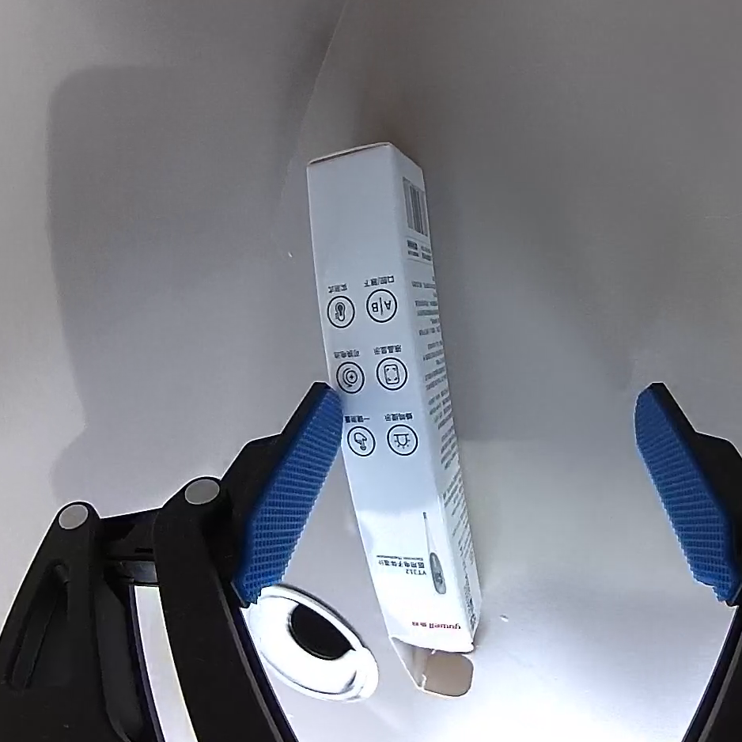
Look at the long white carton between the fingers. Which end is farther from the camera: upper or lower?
Lower
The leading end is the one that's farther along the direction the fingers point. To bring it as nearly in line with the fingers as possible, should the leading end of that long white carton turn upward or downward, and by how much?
Turn it 72 degrees down
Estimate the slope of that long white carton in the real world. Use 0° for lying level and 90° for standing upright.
0 degrees
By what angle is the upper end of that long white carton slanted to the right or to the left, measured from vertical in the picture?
9 degrees left
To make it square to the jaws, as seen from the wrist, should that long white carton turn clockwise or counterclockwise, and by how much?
Turn it 8 degrees CW
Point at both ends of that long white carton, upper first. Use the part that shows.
366,145 and 446,664
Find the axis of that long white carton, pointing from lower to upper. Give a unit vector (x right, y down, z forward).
(-0.13, -0.99, -0.10)
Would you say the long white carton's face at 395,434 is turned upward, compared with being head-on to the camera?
No
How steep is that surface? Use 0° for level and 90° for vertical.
3 degrees
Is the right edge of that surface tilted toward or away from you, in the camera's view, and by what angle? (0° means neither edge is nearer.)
19 degrees toward
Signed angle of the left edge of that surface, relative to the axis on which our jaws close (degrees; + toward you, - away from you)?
-8
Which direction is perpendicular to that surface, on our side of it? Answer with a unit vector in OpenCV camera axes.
(-0.36, 0.16, -0.92)
